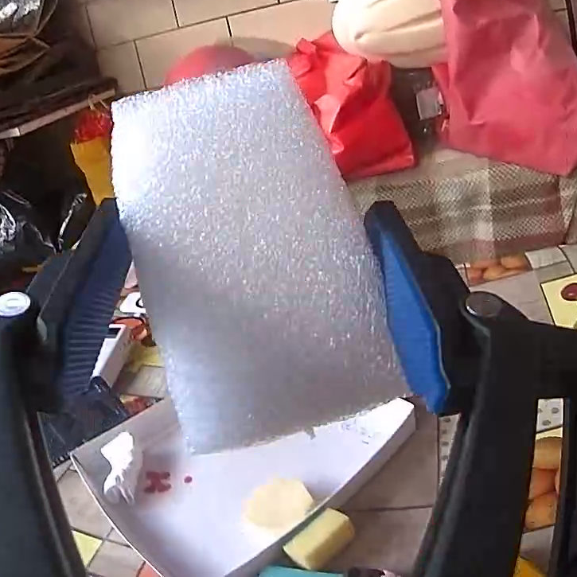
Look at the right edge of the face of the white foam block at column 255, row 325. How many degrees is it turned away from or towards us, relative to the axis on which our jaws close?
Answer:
Towards us by 9°.
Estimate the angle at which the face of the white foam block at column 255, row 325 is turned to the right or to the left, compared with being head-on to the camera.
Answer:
To the left by 8°.
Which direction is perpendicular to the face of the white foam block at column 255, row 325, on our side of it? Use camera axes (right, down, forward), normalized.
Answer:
(-0.07, -0.10, -0.99)
